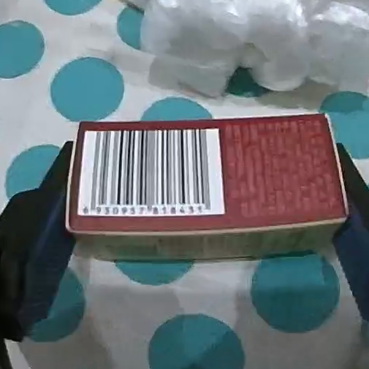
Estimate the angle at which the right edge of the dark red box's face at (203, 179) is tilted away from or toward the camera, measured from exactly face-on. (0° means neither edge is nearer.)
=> 1 degree toward
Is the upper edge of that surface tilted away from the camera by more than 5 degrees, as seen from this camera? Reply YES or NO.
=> YES
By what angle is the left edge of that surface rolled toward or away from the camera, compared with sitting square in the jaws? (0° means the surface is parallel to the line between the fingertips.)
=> 2 degrees away
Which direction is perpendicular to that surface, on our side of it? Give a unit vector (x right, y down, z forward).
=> [-0.05, -0.34, -0.94]
